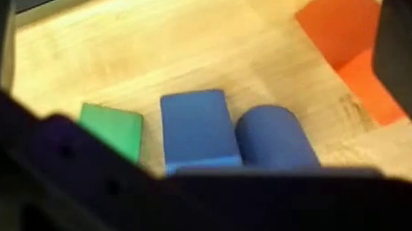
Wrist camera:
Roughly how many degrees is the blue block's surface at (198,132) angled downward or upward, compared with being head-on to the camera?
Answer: 60° up
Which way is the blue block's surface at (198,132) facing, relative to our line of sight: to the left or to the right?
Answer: Left
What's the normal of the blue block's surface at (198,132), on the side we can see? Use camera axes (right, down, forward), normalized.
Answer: x=-0.16, y=-0.86, z=-0.48
